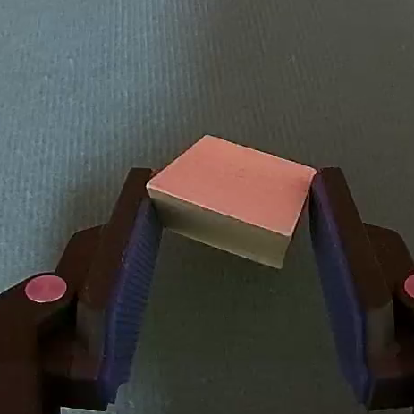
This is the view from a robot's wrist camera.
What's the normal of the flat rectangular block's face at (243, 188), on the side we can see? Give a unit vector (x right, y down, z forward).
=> (0.10, -0.76, -0.64)
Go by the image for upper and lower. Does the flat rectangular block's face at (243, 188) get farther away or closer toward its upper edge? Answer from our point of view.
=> Farther away
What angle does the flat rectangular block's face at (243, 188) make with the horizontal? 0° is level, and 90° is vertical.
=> 24°
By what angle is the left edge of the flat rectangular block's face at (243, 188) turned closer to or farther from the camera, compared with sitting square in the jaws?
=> Closer by 7°
